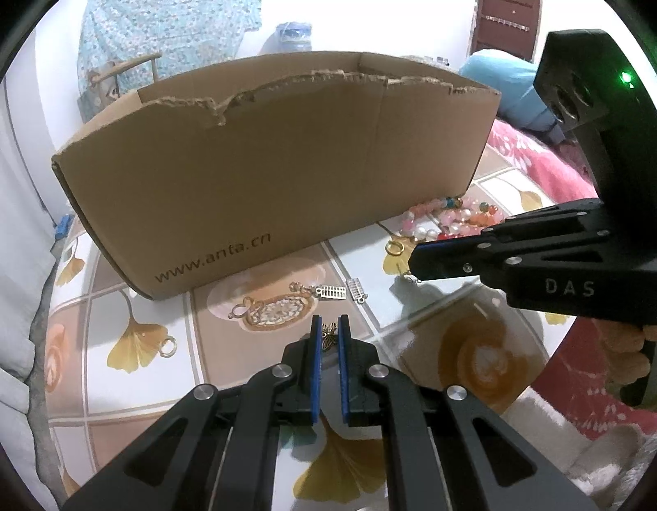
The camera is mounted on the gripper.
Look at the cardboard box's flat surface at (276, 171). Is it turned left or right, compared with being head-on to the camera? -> right
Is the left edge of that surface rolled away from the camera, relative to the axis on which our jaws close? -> no
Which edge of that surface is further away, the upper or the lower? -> the lower edge
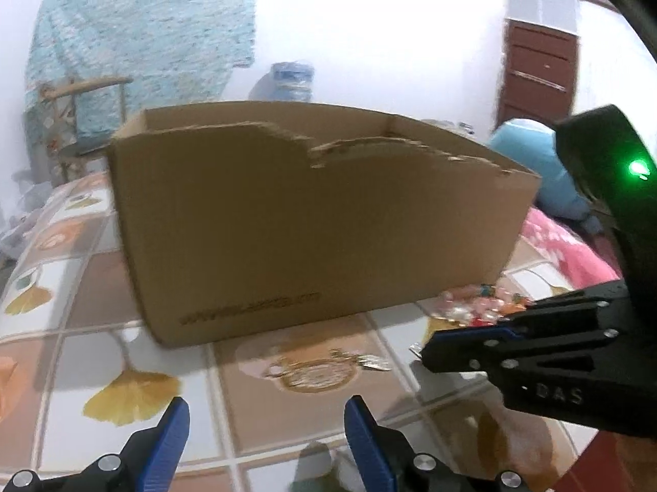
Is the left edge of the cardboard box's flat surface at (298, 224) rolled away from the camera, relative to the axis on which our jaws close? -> no
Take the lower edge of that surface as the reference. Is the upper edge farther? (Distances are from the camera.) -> no
